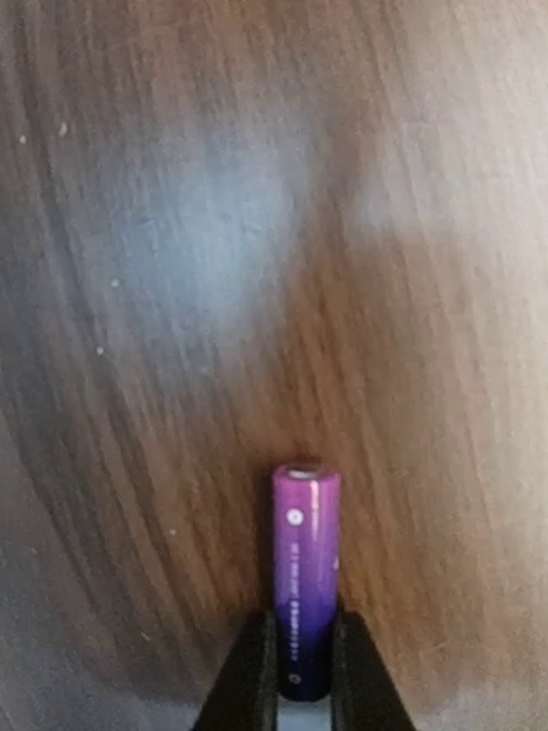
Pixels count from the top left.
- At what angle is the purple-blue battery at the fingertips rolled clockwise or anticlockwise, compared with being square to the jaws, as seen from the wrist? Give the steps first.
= Ends: upper (310, 465); lower (302, 699)
Axis, lower to upper (right, down, forward): x=0.02, y=-1.00, z=-0.06
Fingers: x=0.05, y=-0.45, z=0.89
Result: 1 deg clockwise
